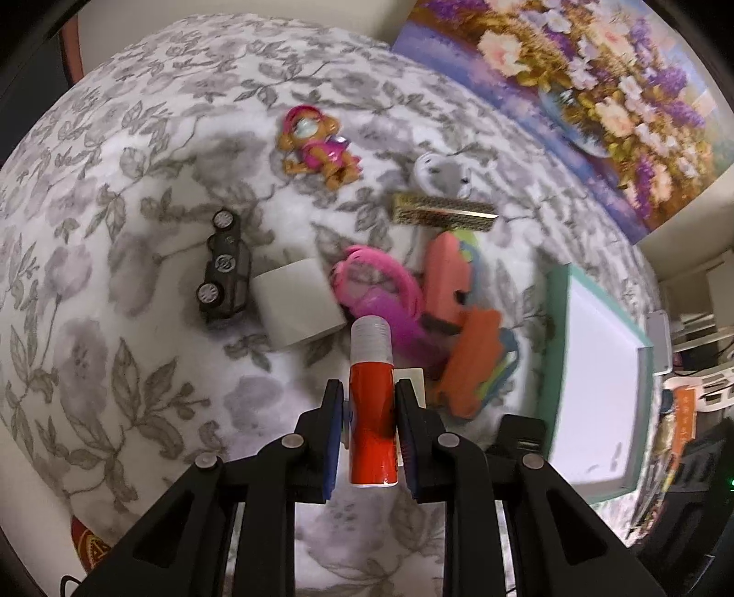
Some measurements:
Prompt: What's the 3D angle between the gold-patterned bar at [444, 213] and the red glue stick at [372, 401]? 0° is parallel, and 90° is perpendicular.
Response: 88°

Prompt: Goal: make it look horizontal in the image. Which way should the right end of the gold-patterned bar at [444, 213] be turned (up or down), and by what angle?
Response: turn it 7° up

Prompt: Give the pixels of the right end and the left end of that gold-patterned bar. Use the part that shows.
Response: [497, 221] and [391, 208]

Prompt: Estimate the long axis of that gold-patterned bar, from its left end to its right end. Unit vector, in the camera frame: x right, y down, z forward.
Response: (1.00, 0.04, 0.02)

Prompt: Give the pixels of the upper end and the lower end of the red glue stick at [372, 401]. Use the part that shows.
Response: [370, 315] and [373, 487]

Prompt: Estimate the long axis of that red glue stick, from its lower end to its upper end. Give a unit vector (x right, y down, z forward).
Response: (-0.02, -0.86, 0.52)

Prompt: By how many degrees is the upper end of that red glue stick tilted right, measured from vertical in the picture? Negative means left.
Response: -1

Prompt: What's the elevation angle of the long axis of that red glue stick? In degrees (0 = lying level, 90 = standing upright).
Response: 13°

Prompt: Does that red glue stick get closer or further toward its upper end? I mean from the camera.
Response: further

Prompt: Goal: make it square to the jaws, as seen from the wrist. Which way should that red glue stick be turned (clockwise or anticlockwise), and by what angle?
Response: turn it 1° clockwise

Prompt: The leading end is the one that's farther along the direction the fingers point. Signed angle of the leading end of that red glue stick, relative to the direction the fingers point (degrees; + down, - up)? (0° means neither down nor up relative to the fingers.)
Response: -47

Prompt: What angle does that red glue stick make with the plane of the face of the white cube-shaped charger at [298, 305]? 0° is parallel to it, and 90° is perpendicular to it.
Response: 13°

